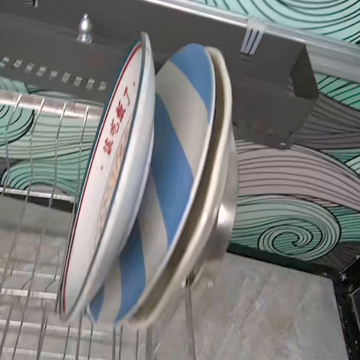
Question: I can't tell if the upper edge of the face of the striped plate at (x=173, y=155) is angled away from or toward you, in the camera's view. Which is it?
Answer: away

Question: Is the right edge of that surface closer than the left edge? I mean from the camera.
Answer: yep

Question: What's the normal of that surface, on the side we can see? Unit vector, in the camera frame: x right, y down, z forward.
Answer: [-0.80, -0.39, -0.45]

